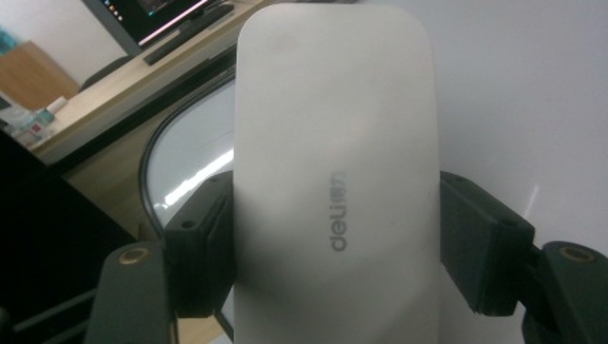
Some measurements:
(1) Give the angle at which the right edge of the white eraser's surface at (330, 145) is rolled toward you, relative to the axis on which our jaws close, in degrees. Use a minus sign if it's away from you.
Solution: -1
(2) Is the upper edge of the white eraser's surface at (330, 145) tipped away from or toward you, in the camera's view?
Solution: away from me
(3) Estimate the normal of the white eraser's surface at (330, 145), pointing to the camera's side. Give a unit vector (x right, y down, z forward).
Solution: (0.02, -0.12, -0.99)
